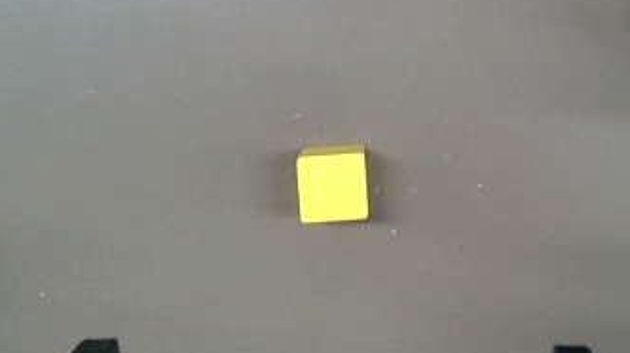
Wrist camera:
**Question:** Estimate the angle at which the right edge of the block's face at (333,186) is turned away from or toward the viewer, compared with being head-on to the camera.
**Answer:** 4° toward.

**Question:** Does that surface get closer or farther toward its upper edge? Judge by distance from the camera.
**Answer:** Closer.

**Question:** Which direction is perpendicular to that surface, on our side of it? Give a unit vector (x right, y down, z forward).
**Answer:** x=-0.10, y=0.16, z=-0.98

